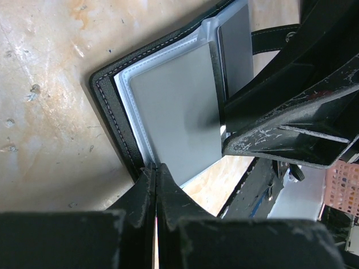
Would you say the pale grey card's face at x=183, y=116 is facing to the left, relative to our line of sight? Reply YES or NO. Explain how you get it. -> Normal (right, down, forward): [0.67, 0.26, -0.70]
Result: NO
